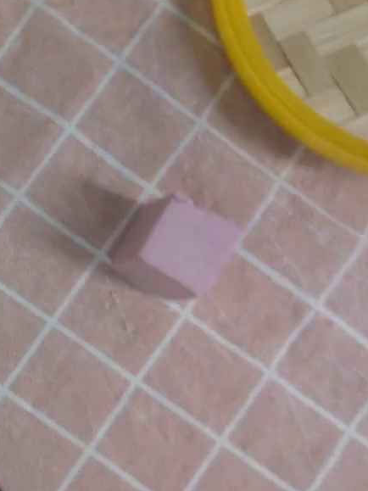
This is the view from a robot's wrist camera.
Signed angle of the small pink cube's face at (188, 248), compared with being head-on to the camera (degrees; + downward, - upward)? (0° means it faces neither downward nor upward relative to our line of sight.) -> -7
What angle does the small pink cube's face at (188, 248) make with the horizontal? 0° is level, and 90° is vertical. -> 2 deg
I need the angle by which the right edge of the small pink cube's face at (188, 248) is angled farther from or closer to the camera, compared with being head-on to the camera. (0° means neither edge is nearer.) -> 24 deg farther from the camera
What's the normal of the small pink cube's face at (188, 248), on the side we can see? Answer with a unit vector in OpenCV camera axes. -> [0.39, -0.11, -0.91]
